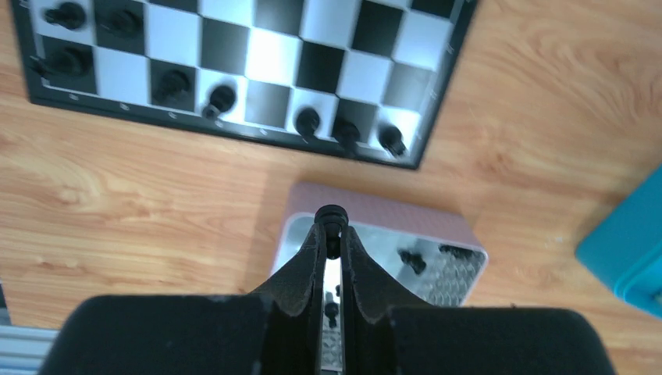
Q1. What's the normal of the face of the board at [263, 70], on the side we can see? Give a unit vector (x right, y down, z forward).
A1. (0.07, 0.47, -0.88)

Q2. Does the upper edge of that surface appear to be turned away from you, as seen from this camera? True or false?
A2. False.

